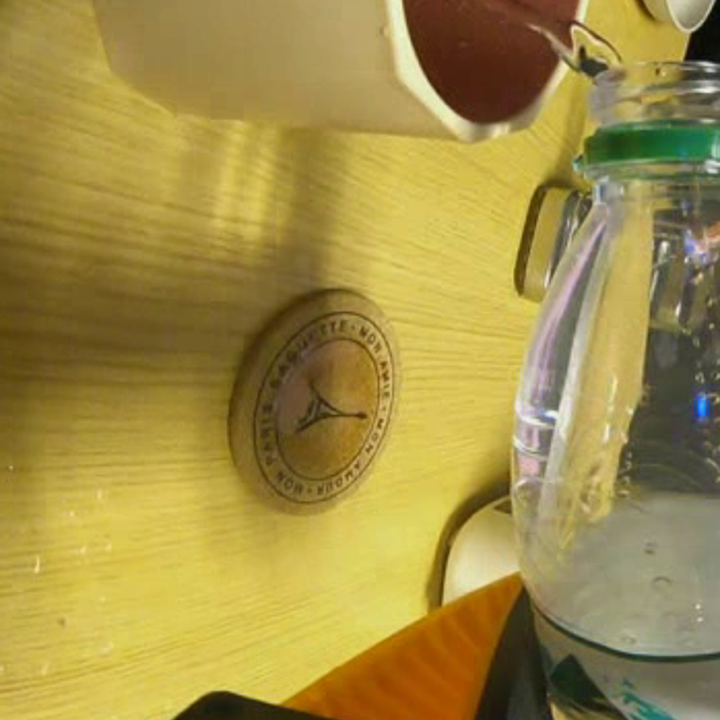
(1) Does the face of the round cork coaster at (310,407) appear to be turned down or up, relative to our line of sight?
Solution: down
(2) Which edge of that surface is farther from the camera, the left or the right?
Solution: the right edge
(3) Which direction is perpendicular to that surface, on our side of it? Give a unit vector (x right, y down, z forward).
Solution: [0.74, 0.18, -0.64]
